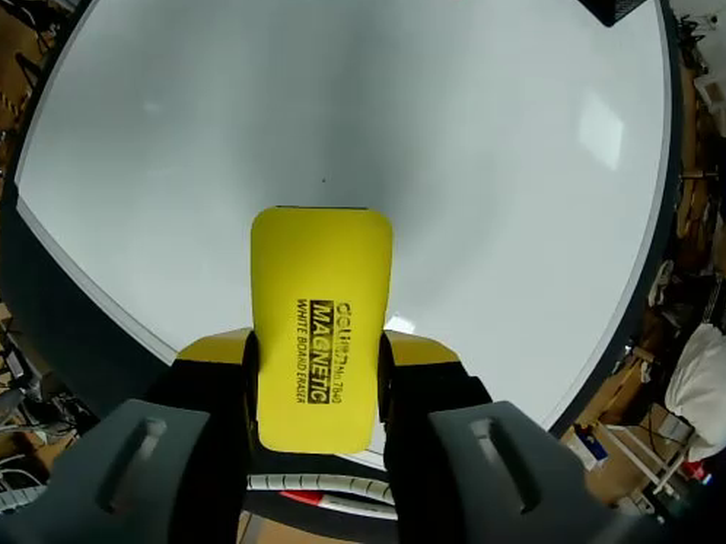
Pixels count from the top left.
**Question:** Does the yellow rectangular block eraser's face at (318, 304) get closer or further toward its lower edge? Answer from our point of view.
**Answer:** Further.

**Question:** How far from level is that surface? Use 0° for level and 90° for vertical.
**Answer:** 8 deg.

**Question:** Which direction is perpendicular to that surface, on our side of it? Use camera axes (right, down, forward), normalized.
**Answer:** [0.15, 0.14, -0.98]

